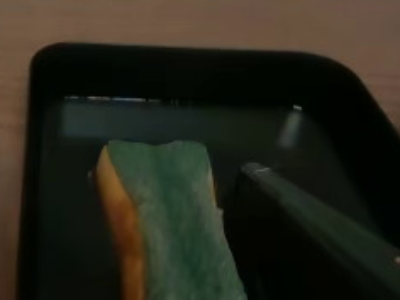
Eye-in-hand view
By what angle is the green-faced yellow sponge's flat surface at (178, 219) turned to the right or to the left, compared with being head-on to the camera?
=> Right by 17 degrees
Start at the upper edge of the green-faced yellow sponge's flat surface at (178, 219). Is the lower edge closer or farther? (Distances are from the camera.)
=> Closer
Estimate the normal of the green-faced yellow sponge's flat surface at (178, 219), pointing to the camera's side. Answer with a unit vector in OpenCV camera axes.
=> x=0.25, y=-0.67, z=-0.70
